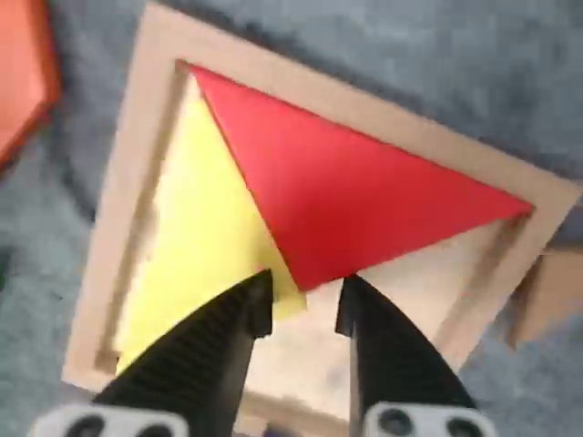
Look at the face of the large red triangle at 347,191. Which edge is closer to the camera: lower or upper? The upper edge
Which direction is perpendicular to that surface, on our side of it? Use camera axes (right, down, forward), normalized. (-0.05, 0.40, -0.92)
